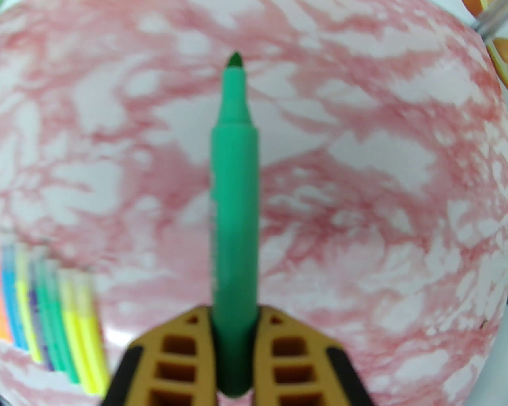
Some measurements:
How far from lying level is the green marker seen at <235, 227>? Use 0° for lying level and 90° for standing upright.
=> 6 degrees.
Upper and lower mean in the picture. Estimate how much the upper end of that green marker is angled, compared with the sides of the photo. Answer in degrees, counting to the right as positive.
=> 0
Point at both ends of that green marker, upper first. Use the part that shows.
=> <236, 52> and <236, 397>
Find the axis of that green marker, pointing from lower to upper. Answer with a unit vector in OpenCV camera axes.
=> (0.00, -1.00, -0.04)
